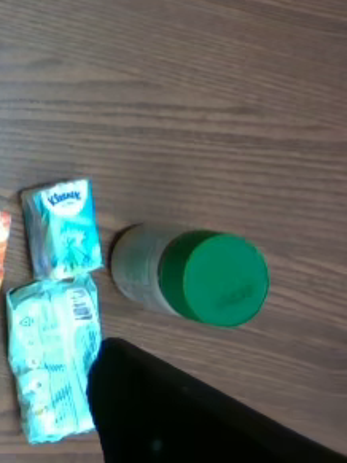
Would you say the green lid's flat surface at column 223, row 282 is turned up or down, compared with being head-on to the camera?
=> Down.
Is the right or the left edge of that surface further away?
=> Right.
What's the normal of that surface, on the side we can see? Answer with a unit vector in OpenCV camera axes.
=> x=0.61, y=0.08, z=-0.78
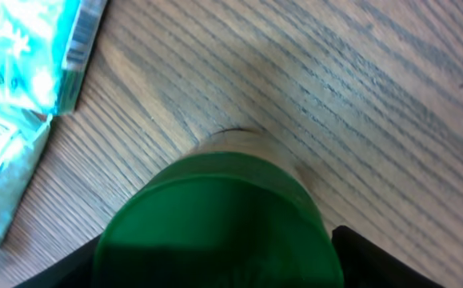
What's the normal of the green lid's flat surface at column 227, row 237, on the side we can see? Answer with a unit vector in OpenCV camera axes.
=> x=-0.04, y=0.12, z=-0.99
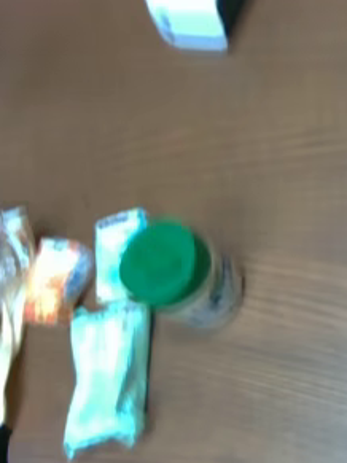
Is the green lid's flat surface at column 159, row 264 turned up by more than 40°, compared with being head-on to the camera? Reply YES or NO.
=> NO
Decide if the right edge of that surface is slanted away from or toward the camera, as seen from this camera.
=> Toward.
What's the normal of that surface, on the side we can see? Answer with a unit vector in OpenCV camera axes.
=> x=-0.53, y=-0.33, z=-0.78
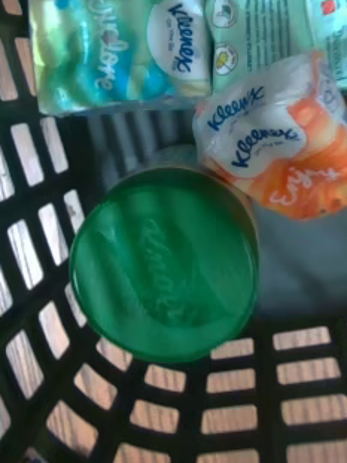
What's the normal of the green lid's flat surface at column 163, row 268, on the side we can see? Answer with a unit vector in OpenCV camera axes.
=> x=-0.17, y=0.22, z=-0.96
